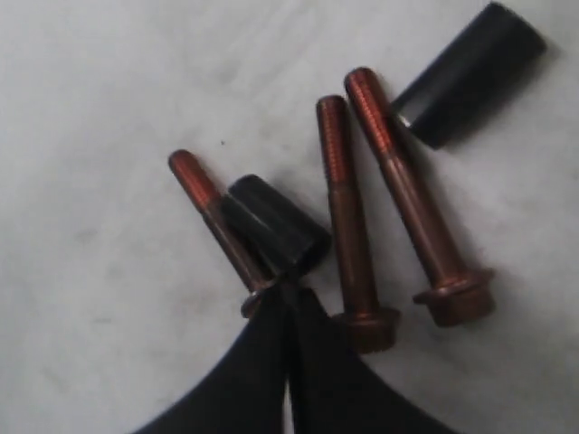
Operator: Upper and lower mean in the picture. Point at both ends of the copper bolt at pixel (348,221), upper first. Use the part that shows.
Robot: (328,96) and (370,352)
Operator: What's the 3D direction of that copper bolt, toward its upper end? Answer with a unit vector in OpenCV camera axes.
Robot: x=-0.13, y=-0.98, z=0.16
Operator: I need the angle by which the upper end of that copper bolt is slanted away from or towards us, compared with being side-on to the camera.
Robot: 8 degrees away
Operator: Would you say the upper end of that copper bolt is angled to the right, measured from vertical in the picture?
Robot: no
